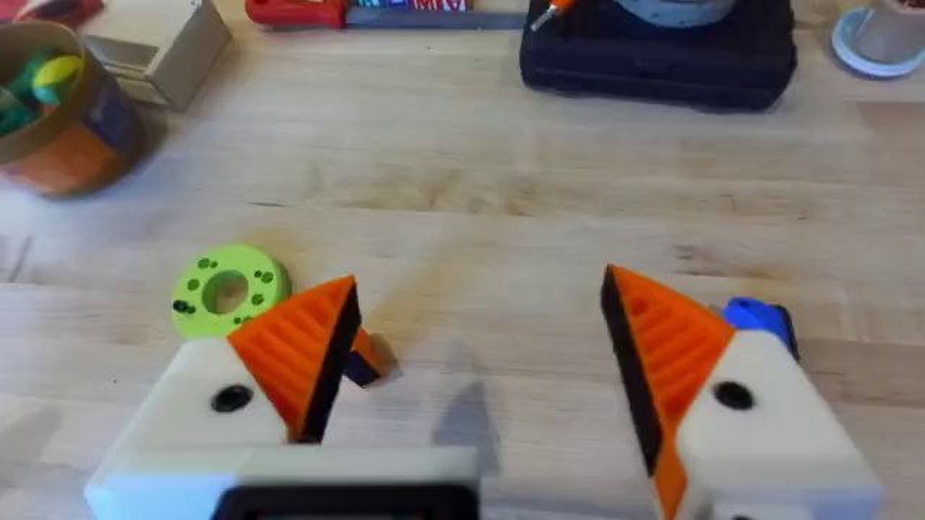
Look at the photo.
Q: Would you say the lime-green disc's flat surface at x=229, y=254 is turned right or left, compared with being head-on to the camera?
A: Left
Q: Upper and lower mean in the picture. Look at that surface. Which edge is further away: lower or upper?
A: The upper edge
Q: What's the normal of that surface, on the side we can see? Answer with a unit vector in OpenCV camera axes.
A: x=-0.08, y=-0.40, z=-0.91
